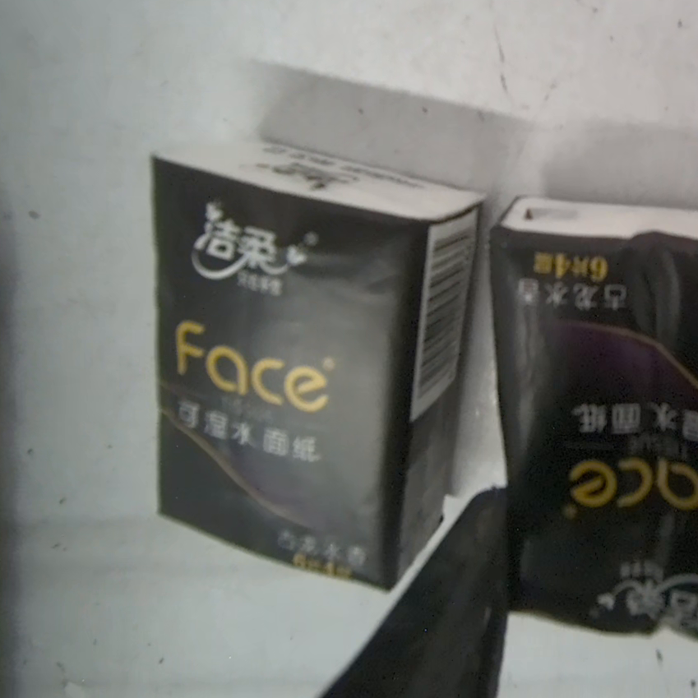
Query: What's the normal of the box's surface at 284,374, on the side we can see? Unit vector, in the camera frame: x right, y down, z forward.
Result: x=-0.53, y=0.39, z=-0.75
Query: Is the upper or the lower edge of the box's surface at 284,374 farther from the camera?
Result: lower
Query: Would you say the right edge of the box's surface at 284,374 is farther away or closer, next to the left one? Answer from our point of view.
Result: closer
